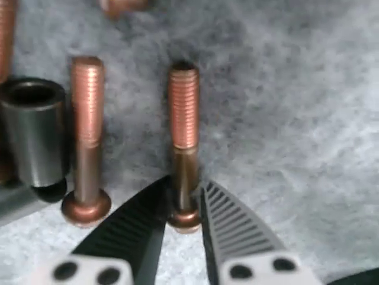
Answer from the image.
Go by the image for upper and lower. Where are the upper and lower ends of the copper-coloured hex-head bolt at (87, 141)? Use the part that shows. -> (89, 56) and (85, 227)
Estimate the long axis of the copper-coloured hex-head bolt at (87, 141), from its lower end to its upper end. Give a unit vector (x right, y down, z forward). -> (0.23, -0.80, -0.56)
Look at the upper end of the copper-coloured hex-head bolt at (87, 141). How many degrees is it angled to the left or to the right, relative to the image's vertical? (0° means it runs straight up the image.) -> to the right by 1°
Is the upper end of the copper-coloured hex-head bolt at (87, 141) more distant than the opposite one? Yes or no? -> no
